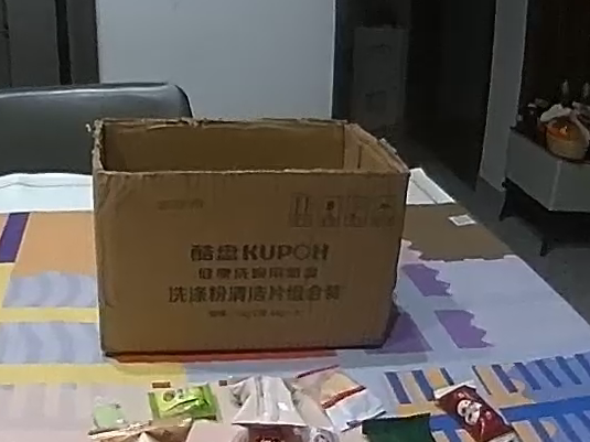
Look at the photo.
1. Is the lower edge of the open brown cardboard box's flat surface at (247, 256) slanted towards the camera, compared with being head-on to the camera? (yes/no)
no
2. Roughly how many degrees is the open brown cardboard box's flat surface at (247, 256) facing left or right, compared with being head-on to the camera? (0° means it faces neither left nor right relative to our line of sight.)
10 deg right
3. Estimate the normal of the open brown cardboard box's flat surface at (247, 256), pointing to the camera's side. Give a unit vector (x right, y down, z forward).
(0.22, 0.41, -0.88)
